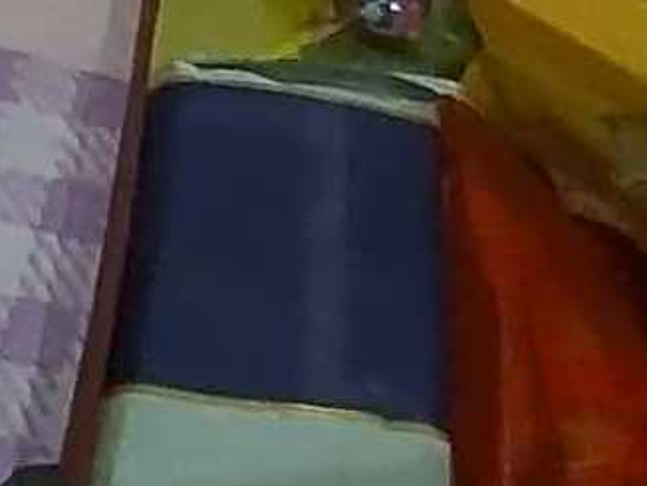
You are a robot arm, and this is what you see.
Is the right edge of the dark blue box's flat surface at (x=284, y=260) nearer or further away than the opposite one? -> Further away.
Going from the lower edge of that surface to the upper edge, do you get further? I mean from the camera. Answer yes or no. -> Yes.
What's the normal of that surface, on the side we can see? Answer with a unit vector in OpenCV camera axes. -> (0.29, -0.55, -0.78)
